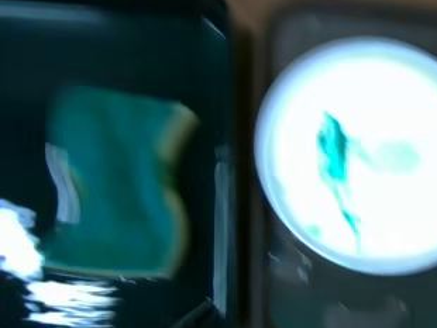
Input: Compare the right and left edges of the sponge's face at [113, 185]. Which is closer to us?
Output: right
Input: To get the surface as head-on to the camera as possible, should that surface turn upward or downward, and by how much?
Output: turn it 14 degrees down
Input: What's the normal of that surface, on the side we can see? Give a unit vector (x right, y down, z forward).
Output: [-0.11, -0.27, -0.96]
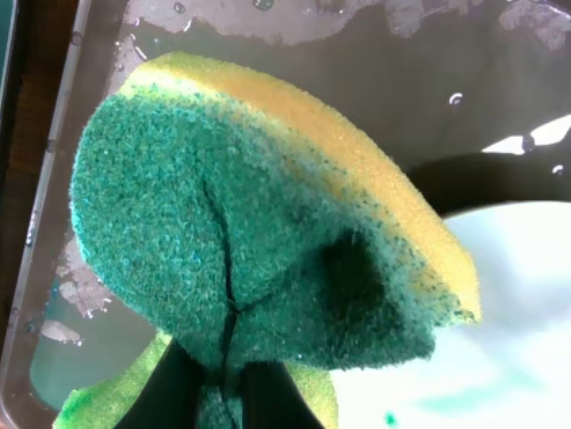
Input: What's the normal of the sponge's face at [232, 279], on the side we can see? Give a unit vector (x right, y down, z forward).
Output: [-0.03, 0.16, -0.99]
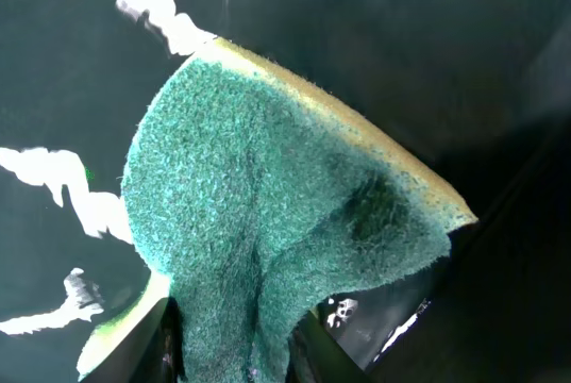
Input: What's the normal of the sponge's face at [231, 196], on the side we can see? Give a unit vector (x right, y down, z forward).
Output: [0.09, 0.30, -0.95]
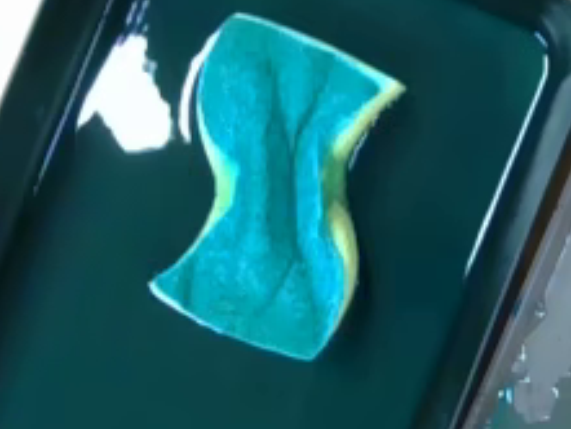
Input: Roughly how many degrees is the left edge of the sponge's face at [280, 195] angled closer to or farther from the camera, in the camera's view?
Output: 6 degrees farther
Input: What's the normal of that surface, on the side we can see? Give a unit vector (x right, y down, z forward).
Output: [-0.10, 0.08, -0.99]
